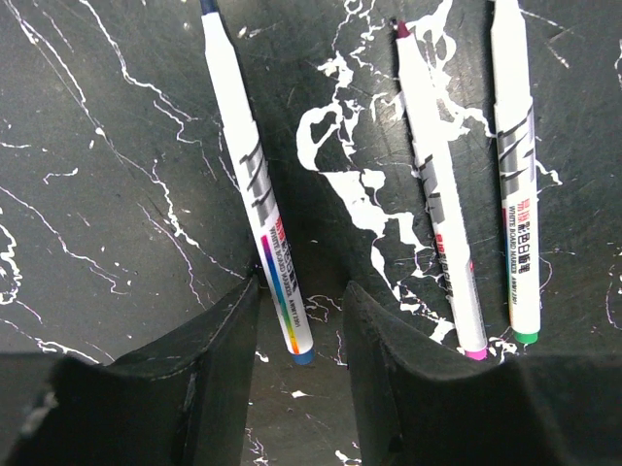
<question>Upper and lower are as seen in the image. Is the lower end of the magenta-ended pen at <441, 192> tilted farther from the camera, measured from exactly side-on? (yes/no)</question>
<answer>Yes</answer>
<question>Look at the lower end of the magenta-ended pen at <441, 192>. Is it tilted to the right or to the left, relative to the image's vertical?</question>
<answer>To the right</answer>
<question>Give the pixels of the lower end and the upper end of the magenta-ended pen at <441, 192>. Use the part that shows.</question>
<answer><478, 360> and <400, 21></answer>
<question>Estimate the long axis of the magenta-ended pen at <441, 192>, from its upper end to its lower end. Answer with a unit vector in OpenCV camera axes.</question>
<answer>(0.35, 0.83, 0.44)</answer>
